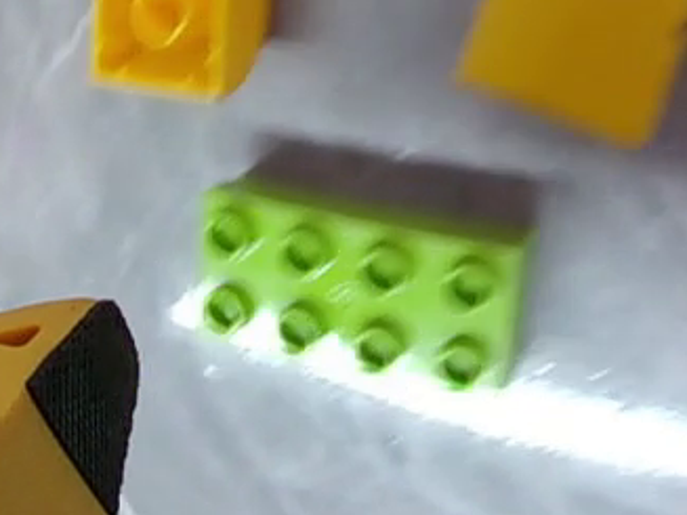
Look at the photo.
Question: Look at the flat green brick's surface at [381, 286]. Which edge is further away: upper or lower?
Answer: the lower edge

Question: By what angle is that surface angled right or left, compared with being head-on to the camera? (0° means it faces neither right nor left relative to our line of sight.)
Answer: 18° left

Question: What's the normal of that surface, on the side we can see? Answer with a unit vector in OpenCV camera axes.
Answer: [-0.35, 0.20, -0.92]

